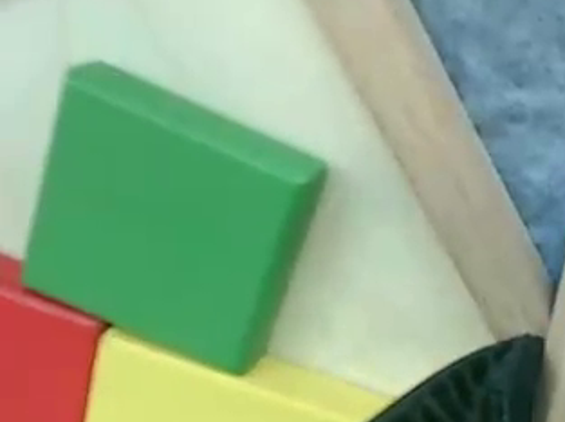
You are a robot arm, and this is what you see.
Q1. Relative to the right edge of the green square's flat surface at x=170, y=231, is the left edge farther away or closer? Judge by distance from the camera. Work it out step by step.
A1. Normal (right, down, forward): [-0.40, 0.37, -0.84]
Result: Farther away.

